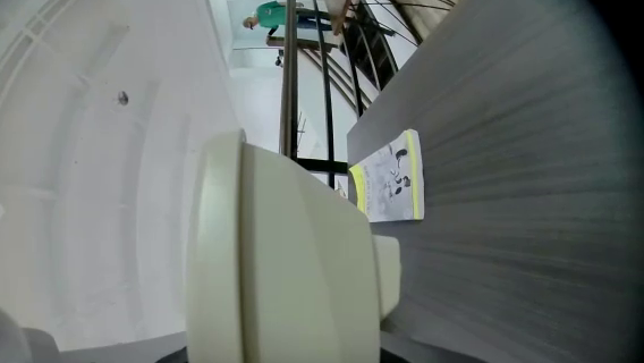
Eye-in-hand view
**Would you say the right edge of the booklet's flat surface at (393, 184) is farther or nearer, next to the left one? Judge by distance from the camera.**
Nearer

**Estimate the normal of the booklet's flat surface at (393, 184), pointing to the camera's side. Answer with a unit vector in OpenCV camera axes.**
x=-0.96, y=-0.07, z=-0.26

